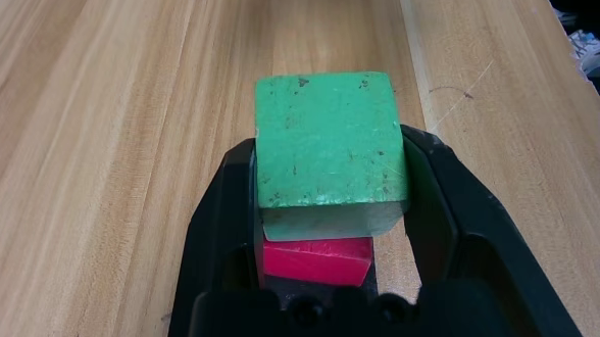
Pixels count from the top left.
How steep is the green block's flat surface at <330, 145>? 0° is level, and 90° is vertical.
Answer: 6°
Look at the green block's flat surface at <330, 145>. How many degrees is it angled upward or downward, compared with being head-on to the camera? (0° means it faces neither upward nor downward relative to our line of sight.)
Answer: 25° up
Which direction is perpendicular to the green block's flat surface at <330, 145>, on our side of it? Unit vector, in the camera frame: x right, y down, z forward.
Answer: x=0.01, y=-0.38, z=-0.93
